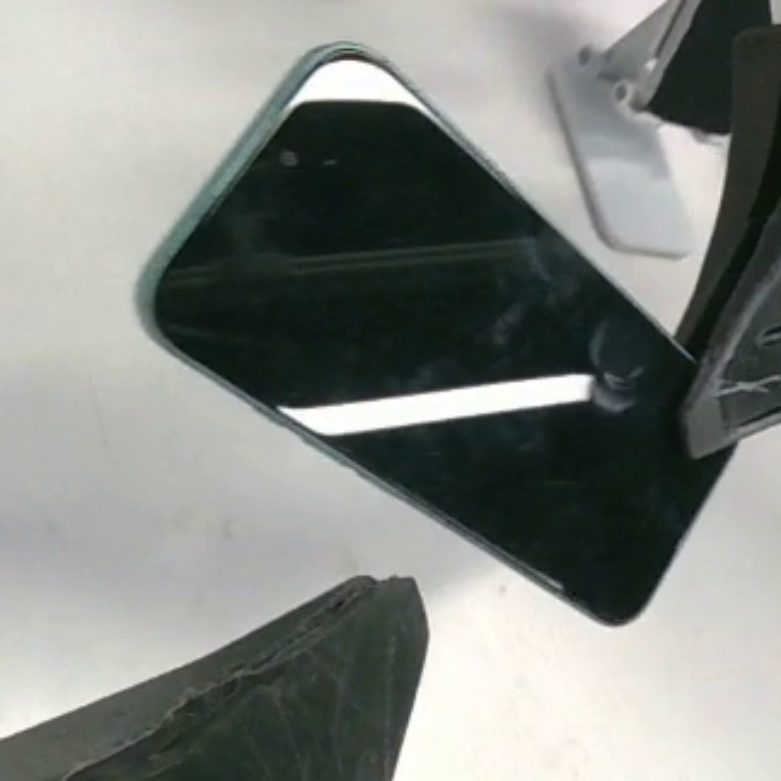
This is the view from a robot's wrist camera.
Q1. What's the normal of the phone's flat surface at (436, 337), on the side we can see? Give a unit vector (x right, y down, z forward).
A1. x=0.44, y=0.11, z=-0.89

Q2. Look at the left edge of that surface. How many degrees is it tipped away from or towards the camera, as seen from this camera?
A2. towards by 28°

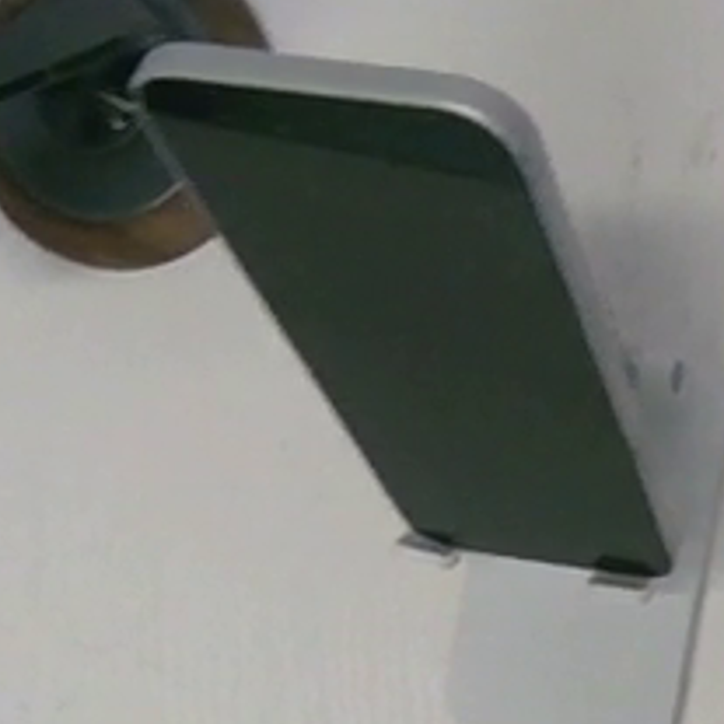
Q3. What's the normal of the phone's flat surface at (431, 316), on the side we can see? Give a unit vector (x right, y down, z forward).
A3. x=-0.37, y=0.77, z=-0.52

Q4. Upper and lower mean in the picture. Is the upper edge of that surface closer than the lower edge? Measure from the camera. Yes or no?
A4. yes

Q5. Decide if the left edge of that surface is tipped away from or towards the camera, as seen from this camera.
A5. away

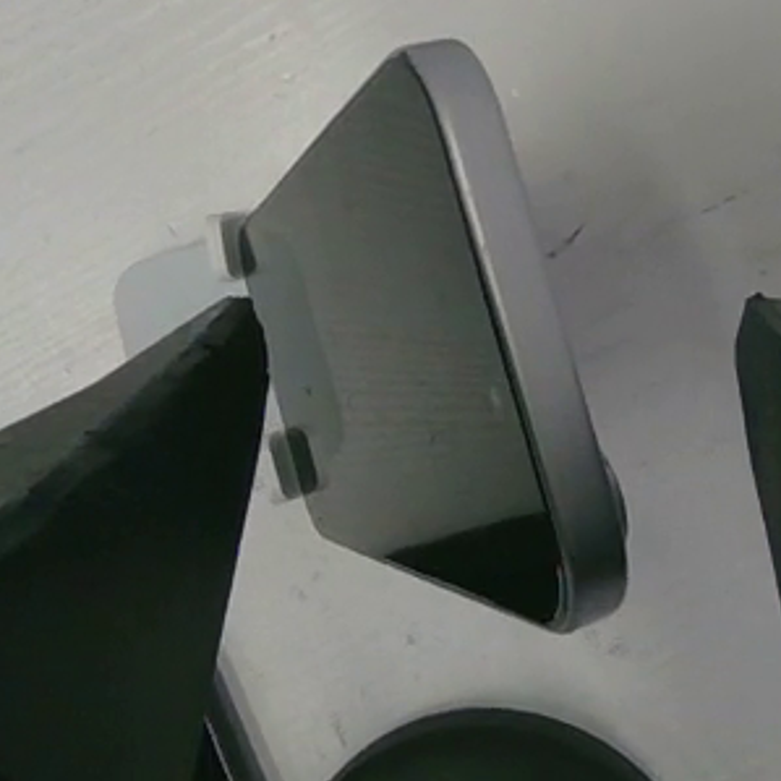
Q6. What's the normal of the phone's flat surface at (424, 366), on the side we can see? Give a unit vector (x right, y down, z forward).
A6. x=-0.92, y=0.27, z=-0.27

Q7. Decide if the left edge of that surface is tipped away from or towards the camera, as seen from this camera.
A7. away

